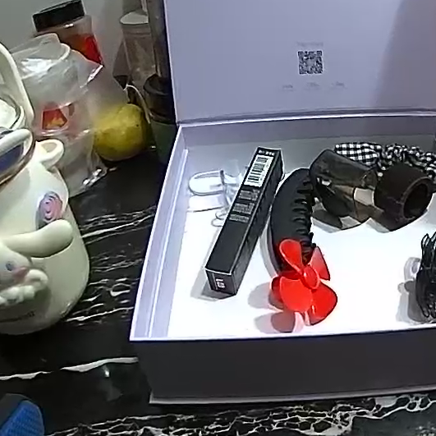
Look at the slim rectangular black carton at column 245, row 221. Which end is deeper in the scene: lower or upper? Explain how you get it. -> Ends: upper column 273, row 147; lower column 216, row 296
Axis, lower to upper (right, down, forward): (0.32, -0.76, 0.56)
Result: upper
